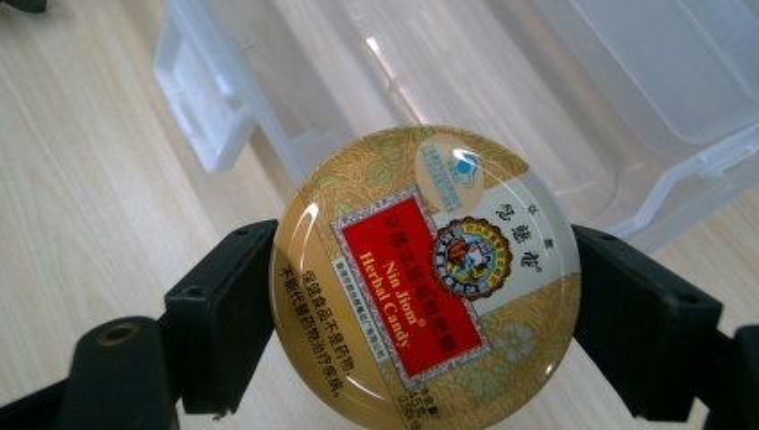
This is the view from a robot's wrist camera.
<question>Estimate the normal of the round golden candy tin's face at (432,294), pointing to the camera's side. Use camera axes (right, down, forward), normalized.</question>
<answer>[-0.02, -0.05, -1.00]</answer>
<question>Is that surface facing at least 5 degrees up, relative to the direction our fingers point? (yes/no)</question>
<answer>Yes.</answer>
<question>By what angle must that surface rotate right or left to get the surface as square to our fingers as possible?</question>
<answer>Turn it right by 2 degrees.</answer>
